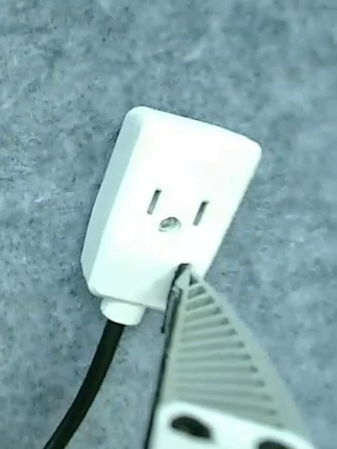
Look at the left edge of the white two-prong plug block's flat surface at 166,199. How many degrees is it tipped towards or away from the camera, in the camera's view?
16° towards.
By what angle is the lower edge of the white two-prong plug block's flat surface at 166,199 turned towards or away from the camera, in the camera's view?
20° away.
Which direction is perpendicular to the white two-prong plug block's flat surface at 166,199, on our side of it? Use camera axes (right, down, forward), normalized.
[0.25, 0.37, -0.89]
